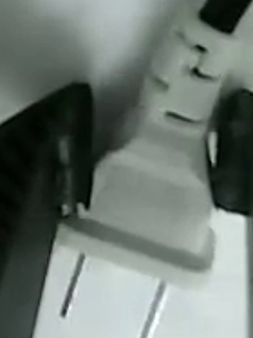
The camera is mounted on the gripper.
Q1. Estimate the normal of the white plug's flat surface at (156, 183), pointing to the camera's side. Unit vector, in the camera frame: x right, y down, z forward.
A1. [-0.17, 0.27, -0.95]

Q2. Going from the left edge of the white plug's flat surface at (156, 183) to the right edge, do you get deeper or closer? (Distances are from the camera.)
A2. closer

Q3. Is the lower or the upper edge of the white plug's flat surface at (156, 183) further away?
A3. lower

